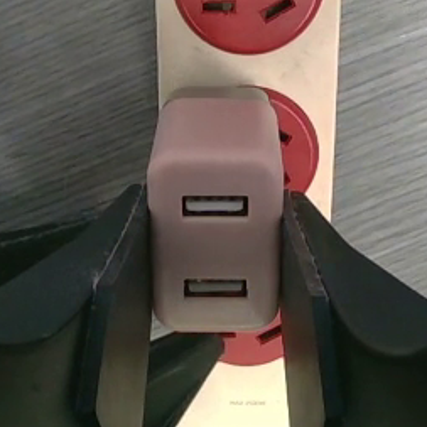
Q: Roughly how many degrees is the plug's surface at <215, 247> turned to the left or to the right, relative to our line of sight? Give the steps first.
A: Normal (right, down, forward): [-0.06, 0.45, -0.89]
Result: 4° to the left
